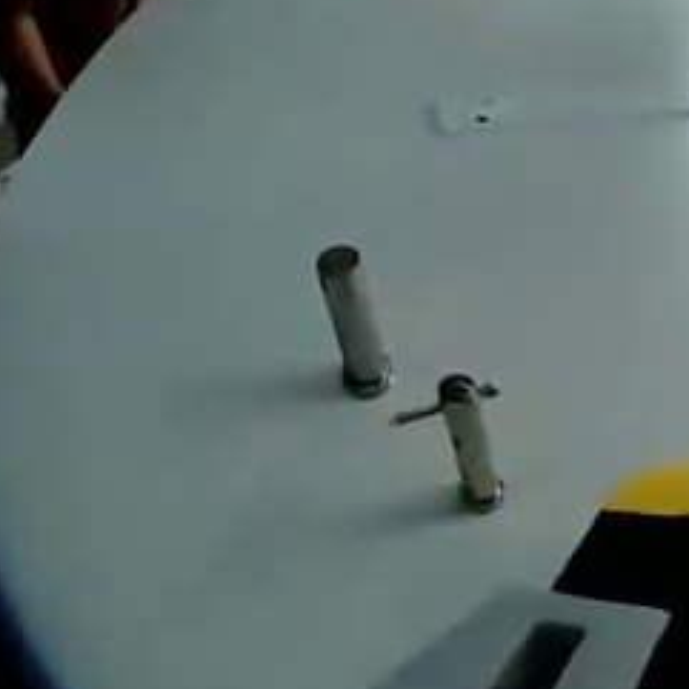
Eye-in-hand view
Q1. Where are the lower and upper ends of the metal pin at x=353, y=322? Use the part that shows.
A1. x=376, y=395 and x=334, y=246

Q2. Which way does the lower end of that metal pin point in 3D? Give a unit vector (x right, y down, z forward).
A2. (0.23, 0.71, 0.66)

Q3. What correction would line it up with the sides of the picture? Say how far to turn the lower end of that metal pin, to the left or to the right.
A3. turn it left by 16 degrees

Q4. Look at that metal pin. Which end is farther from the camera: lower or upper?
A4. lower

